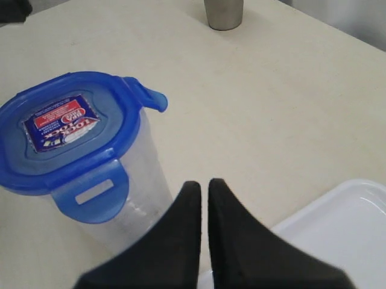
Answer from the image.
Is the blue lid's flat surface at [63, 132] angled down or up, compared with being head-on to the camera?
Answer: up
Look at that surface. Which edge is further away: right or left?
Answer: left
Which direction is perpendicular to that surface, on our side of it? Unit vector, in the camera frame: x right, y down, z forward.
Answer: (-0.10, -0.57, -0.82)
